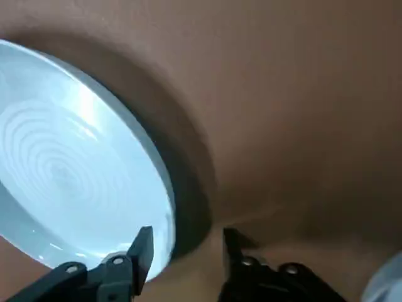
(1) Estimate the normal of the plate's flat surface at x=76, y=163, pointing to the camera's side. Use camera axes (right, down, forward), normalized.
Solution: [-0.30, 0.49, -0.82]
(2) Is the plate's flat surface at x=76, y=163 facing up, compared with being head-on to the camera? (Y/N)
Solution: N
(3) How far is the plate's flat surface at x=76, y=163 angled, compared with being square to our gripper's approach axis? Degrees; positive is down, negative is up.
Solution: 25
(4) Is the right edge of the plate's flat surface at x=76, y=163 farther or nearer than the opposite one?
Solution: Nearer.
